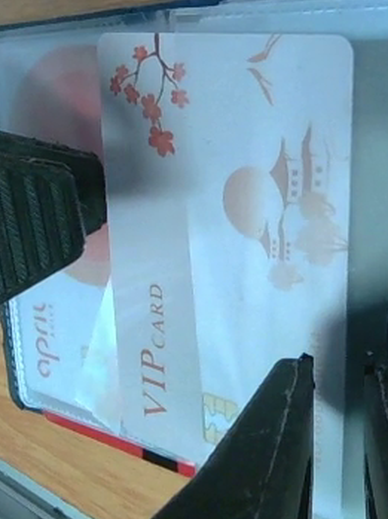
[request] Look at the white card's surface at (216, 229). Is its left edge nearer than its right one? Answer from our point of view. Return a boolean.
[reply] False
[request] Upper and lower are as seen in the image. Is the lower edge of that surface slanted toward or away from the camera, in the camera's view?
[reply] Away.
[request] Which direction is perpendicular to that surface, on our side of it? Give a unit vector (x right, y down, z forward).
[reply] [-0.66, 0.27, -0.70]
